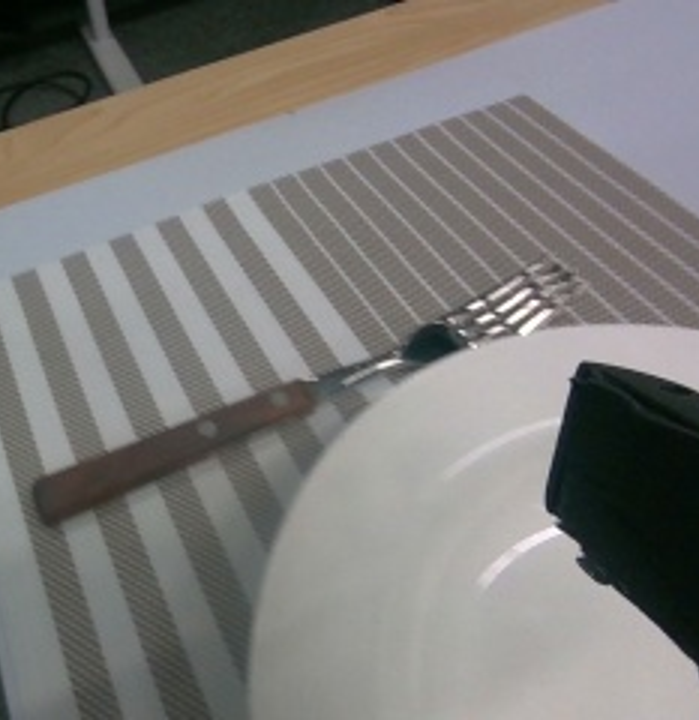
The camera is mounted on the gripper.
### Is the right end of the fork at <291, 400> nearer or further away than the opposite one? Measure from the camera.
Further away.

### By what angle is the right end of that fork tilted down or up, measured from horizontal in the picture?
22° up.

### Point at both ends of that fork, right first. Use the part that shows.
<580, 283> and <35, 503>

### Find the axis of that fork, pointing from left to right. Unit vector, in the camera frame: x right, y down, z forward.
(0.83, -0.35, 0.43)

